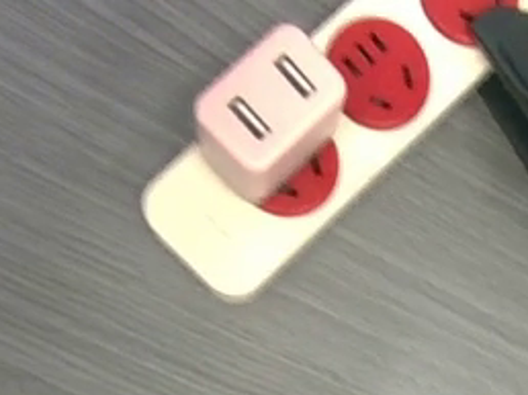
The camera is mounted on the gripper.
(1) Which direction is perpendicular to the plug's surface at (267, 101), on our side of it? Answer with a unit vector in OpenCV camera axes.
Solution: [0.05, -0.16, -0.99]
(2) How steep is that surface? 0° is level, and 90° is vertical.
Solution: 3 deg
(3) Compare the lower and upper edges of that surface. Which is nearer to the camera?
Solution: the lower edge
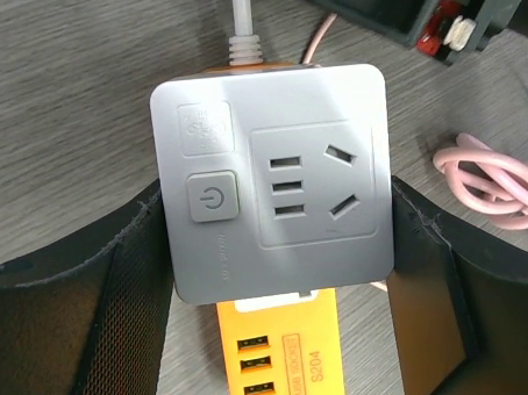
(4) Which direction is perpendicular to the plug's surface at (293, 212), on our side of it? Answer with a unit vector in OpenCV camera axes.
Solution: [0.03, 0.26, -0.97]
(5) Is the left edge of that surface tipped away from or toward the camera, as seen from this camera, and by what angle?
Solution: 5 deg toward the camera
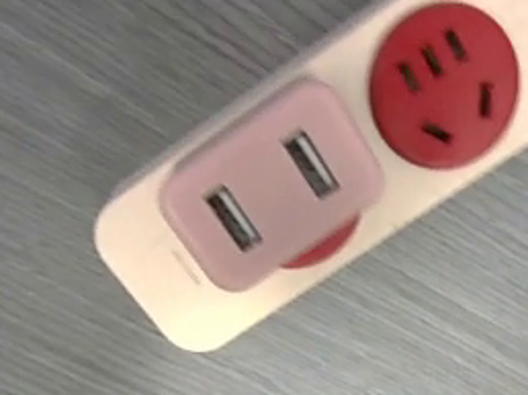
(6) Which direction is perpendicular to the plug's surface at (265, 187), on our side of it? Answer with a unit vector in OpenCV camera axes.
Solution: [0.02, 0.14, -0.99]
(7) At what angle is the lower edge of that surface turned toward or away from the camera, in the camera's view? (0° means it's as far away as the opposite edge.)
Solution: 8 deg away from the camera
